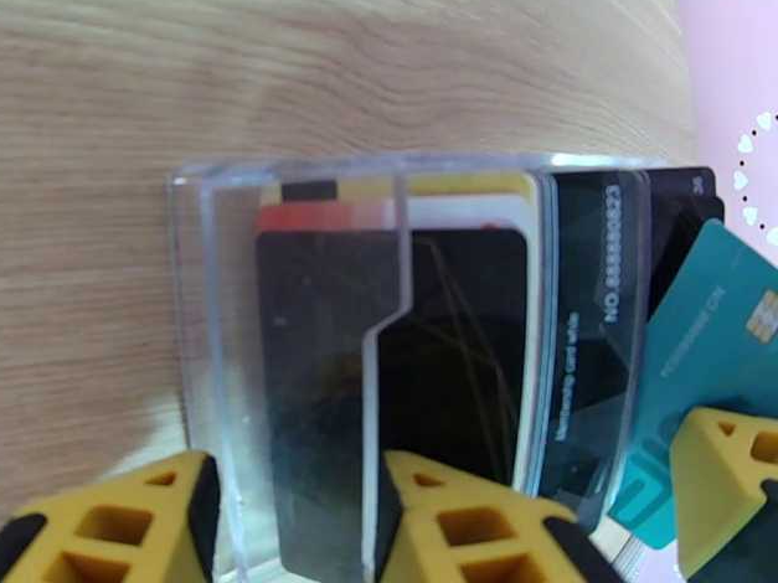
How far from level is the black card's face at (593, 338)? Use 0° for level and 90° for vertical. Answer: 43 degrees.
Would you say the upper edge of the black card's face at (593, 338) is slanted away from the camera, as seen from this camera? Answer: No.
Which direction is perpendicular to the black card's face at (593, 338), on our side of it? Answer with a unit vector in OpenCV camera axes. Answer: [0.04, 0.17, -0.98]
